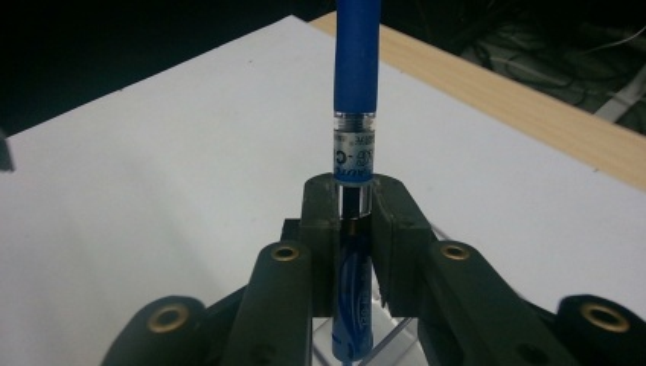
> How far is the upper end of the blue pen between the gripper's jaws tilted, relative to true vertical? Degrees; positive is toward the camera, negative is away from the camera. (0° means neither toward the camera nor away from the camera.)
-39
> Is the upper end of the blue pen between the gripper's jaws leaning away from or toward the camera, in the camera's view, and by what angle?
15° toward.
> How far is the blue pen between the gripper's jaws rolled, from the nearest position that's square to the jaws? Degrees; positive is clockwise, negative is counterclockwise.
-1
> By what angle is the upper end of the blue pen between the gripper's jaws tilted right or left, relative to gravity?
2° left.
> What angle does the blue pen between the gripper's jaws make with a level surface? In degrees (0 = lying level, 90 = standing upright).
51°.
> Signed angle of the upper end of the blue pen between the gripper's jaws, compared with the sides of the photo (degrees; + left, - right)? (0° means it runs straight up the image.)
0
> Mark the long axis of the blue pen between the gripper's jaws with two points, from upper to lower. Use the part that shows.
(355,0) and (355,364)
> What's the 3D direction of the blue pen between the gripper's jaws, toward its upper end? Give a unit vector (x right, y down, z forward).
x=-0.02, y=-0.98, z=-0.20
